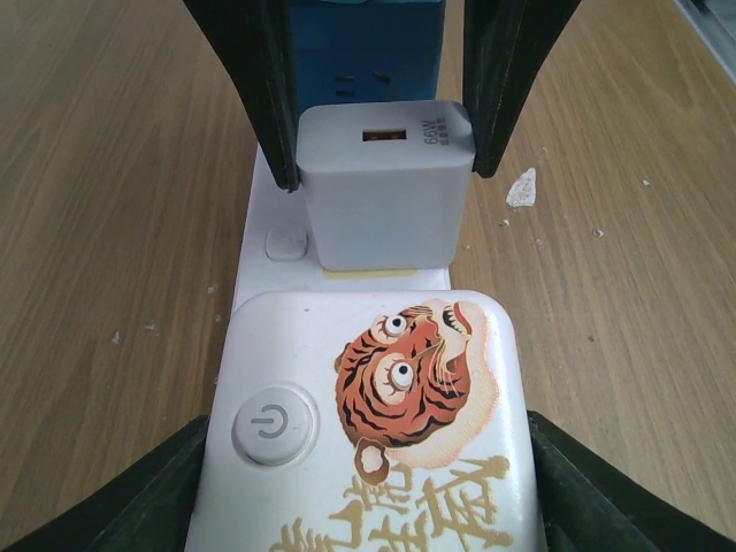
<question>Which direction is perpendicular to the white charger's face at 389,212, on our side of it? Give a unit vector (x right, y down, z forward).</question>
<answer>(0.00, 0.83, -0.56)</answer>
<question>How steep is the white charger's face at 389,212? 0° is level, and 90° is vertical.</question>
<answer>88°</answer>
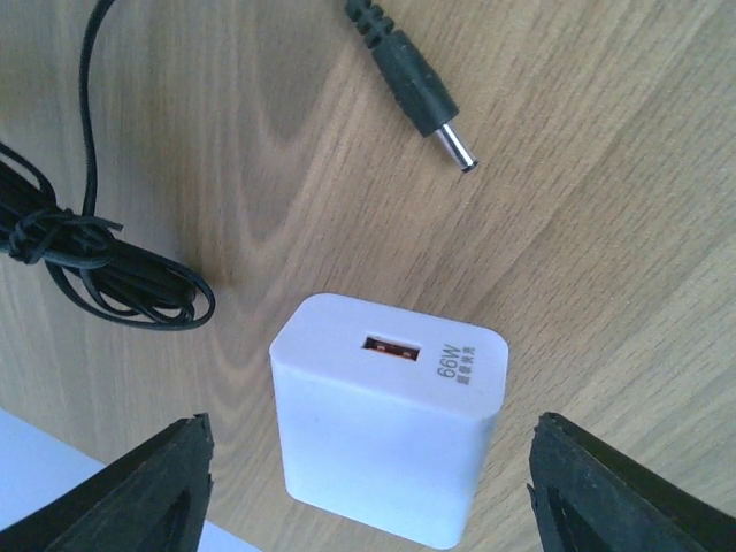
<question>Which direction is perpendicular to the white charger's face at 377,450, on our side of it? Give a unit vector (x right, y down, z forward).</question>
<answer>(-0.31, 0.49, -0.82)</answer>
